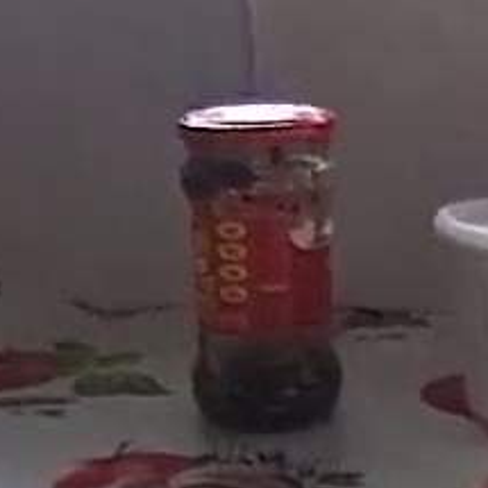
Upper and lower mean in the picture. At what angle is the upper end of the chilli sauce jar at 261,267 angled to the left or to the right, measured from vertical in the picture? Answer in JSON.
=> {"direction": "left", "degrees": 4}
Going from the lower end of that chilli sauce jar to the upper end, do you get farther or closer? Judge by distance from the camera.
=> closer
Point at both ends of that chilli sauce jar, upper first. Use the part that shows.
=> 249,102 and 272,433
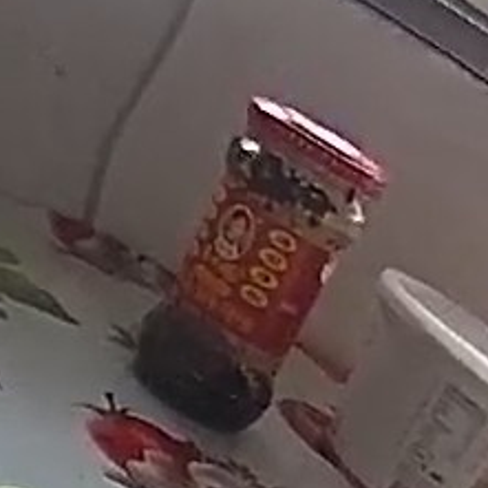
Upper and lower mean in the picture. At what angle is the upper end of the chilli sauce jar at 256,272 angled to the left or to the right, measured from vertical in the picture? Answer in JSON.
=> {"direction": "right", "degrees": 27}
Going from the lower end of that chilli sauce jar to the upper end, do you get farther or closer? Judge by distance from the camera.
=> closer
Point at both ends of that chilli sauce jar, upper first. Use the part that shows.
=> 327,130 and 180,413
